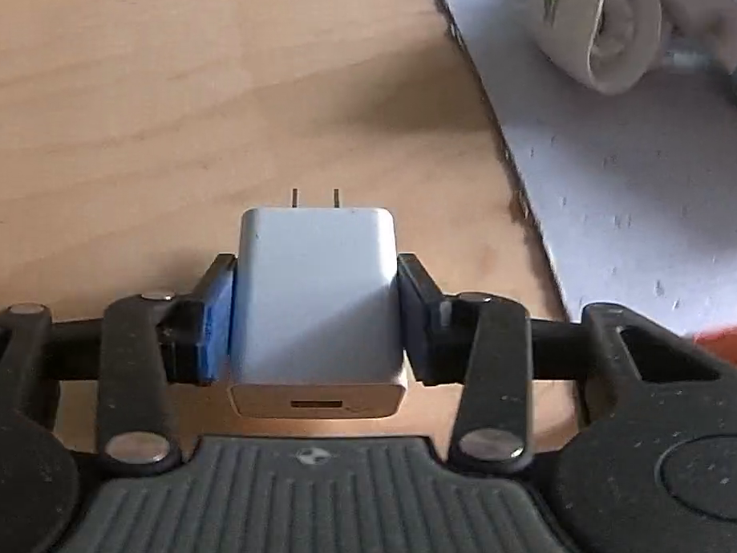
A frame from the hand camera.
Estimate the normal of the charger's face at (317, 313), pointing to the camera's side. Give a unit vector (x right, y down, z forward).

[0.08, -0.46, -0.88]

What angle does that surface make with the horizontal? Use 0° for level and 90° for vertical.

6 degrees

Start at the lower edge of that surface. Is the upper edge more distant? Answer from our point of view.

Yes

